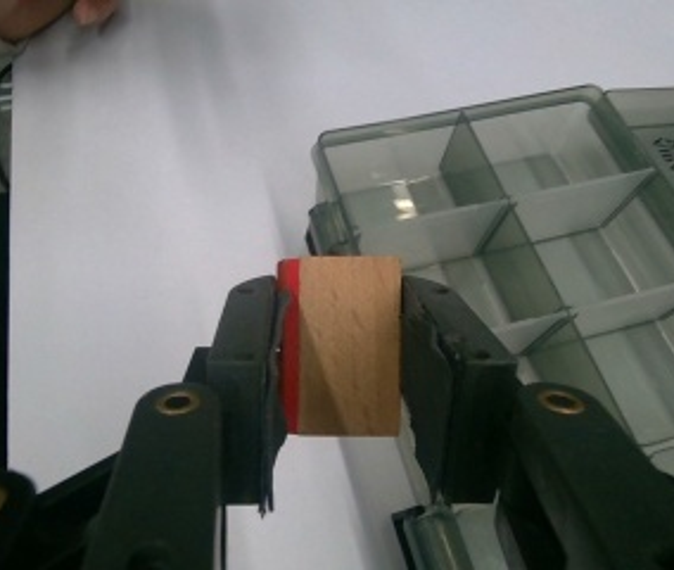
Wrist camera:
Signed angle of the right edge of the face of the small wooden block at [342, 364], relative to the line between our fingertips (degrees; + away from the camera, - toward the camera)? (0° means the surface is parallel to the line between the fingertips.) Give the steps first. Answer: Normal (right, down, forward): [-0.03, 0.16, -0.99]
Line between the fingertips: [1.00, 0.01, 0.09]
Result: -7
